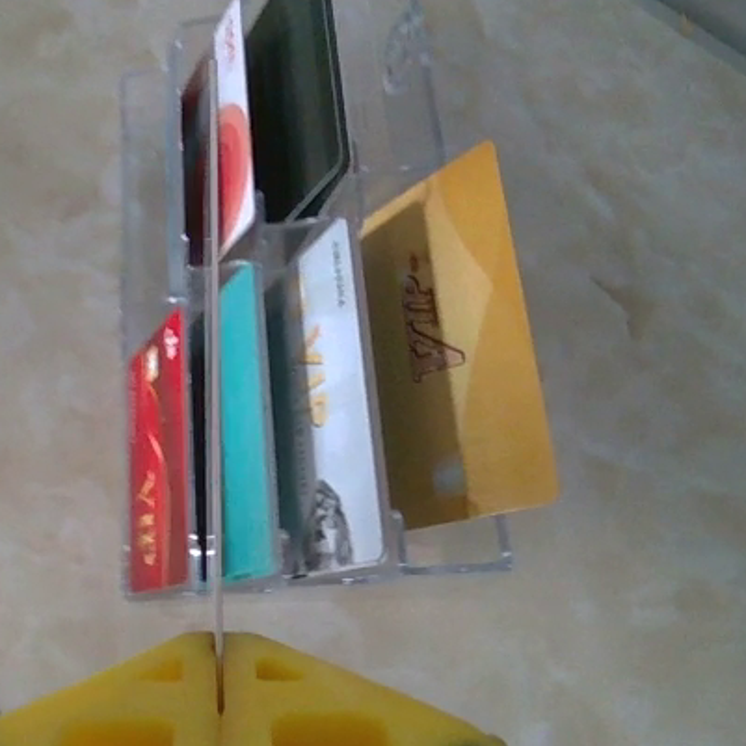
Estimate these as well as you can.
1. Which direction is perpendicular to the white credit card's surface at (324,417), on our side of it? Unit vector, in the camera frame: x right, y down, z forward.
(-0.77, -0.11, -0.63)
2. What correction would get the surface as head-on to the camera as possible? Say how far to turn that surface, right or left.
Turn it 54 degrees right
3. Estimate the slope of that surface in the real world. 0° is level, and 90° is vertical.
58 degrees
